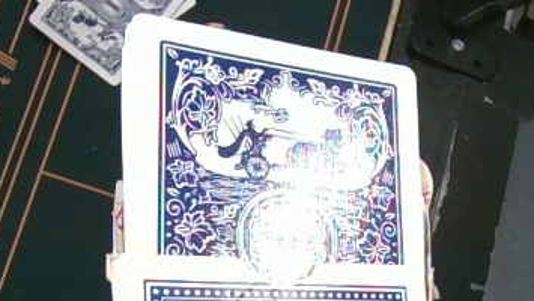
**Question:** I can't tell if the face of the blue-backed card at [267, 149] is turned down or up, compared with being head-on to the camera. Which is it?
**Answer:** Up

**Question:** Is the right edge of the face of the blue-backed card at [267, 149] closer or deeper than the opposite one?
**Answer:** Deeper

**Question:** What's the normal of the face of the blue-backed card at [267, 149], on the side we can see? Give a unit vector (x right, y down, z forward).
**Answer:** (0.24, -0.46, -0.85)

